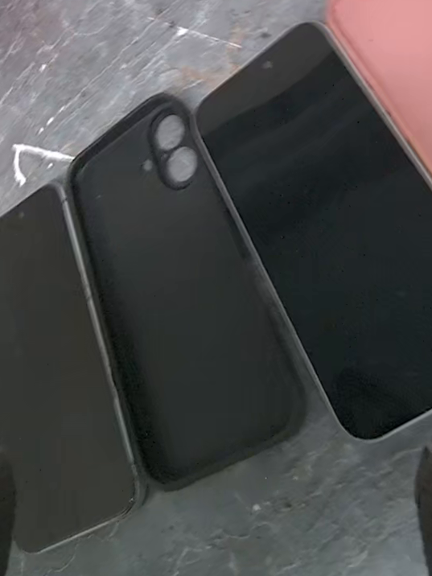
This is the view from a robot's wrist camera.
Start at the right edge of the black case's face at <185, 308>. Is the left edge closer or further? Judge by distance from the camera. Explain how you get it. Normal (right, down, forward): [-0.44, -0.11, -0.89]
Result: further
